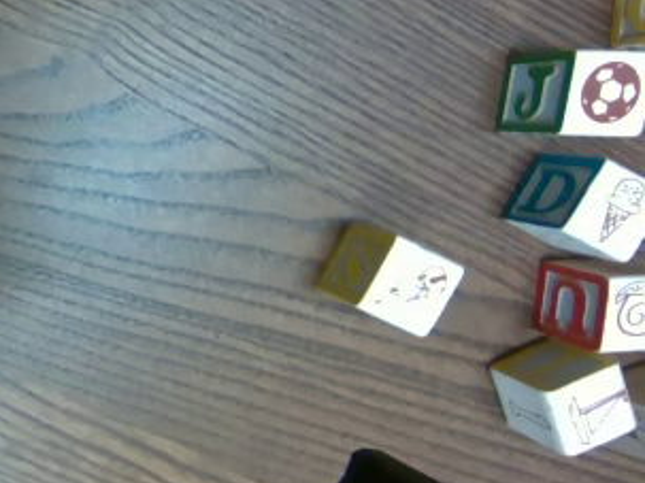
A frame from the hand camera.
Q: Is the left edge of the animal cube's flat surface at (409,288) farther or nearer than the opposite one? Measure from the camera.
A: nearer
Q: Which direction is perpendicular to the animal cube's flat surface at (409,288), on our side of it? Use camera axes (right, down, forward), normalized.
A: x=0.49, y=0.19, z=-0.85
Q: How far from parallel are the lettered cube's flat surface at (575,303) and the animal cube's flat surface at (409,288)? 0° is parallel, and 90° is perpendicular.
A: 90 degrees
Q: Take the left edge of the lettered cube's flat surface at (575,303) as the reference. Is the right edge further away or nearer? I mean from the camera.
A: nearer
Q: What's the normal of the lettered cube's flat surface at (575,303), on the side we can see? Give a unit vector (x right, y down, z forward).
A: x=-0.87, y=0.01, z=-0.50
